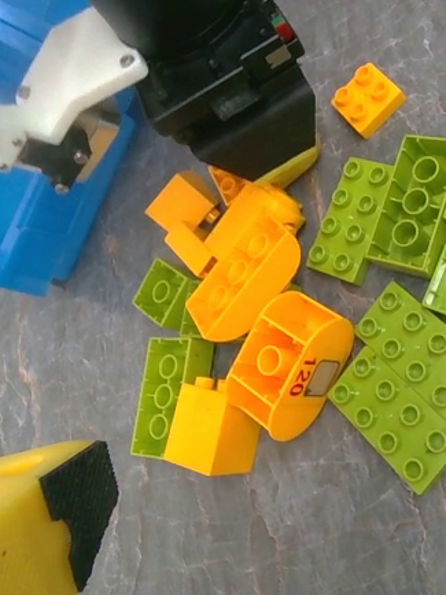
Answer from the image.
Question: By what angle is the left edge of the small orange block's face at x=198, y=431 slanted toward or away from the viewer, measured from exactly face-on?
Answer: away from the viewer by 43 degrees

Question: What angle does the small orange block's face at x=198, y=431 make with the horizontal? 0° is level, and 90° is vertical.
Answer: 1 degree

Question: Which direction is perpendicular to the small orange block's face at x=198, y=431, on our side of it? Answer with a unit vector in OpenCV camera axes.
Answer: [-0.65, -0.20, -0.73]

